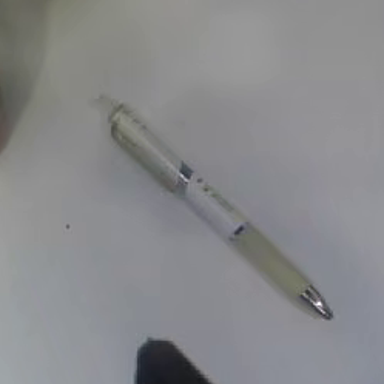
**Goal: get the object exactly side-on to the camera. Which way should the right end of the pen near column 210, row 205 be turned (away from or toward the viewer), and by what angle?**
turn it away from the viewer by 7 degrees

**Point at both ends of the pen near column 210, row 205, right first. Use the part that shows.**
column 332, row 318 and column 98, row 102

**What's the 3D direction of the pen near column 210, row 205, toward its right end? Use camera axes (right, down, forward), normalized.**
[0.71, 0.68, -0.15]

